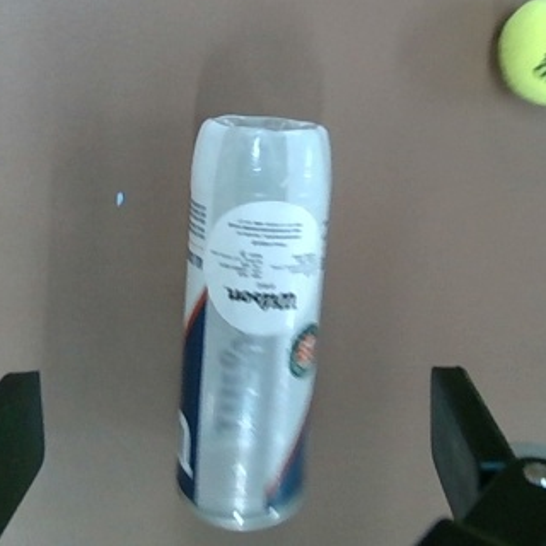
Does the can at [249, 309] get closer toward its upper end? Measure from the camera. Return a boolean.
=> True
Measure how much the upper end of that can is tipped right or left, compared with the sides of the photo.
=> Right by 2 deg.
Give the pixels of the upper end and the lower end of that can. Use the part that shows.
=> [257, 115] and [241, 531]
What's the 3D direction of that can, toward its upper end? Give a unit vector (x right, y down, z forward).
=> [0.04, -0.95, -0.30]
